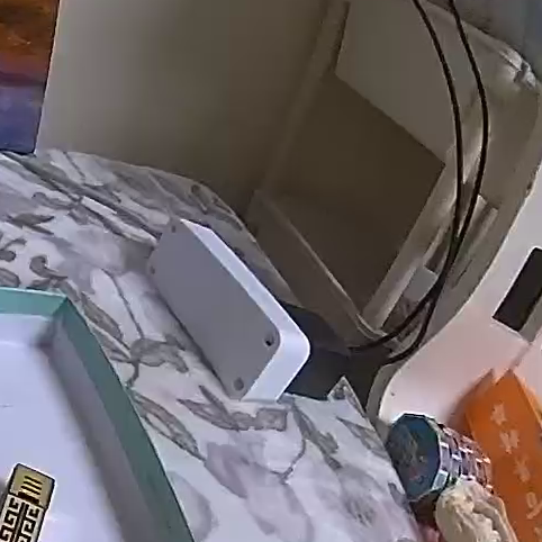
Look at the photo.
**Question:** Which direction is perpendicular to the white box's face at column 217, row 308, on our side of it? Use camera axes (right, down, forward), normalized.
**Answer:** (-0.60, -0.20, -0.77)

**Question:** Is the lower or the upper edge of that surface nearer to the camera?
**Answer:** The lower edge

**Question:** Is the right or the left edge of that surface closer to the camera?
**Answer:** The right edge

